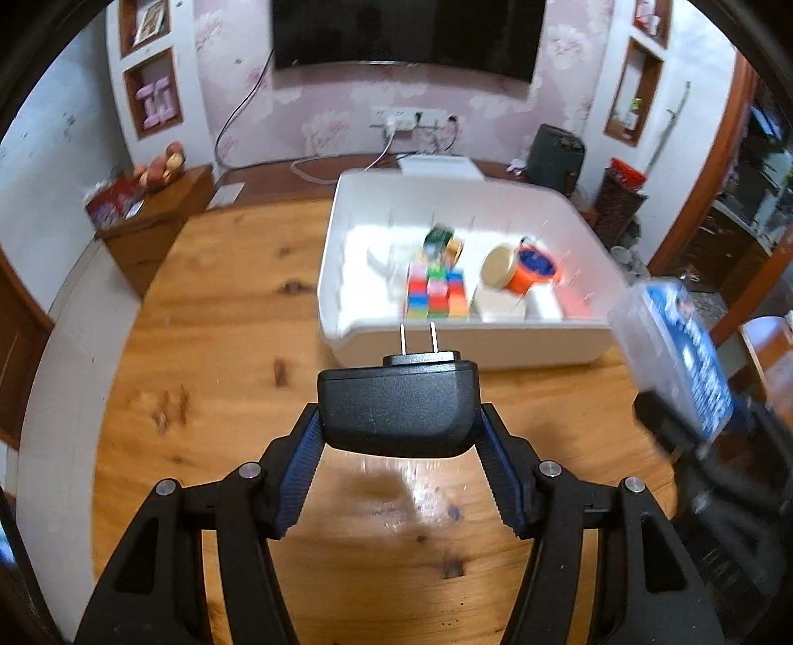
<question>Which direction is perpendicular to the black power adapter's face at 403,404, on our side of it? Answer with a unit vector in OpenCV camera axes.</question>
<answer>[-0.08, -0.31, -0.95]</answer>
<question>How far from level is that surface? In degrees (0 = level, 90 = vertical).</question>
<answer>21°</answer>
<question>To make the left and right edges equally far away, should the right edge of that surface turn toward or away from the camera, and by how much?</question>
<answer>turn it away from the camera by 3°</answer>
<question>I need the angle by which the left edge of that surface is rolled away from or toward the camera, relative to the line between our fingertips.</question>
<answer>away from the camera by 5°</answer>
